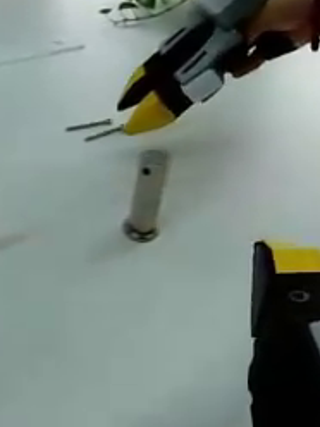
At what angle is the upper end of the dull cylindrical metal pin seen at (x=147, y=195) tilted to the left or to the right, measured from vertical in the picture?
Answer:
11 degrees to the right
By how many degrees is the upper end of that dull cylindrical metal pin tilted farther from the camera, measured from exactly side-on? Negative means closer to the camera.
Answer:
-39
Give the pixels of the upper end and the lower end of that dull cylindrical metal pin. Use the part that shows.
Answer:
(x=155, y=149) and (x=138, y=241)
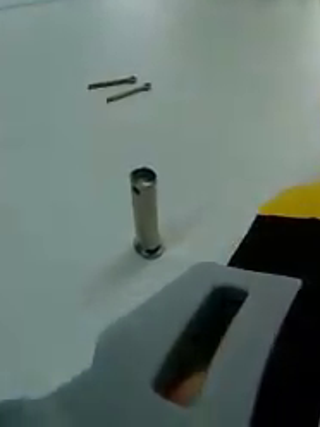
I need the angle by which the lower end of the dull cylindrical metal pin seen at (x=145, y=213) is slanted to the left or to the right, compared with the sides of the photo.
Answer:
5 degrees to the right
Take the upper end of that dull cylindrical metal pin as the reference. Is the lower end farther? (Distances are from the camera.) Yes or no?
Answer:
Yes
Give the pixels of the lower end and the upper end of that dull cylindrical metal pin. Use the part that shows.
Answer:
(x=149, y=259) and (x=142, y=167)
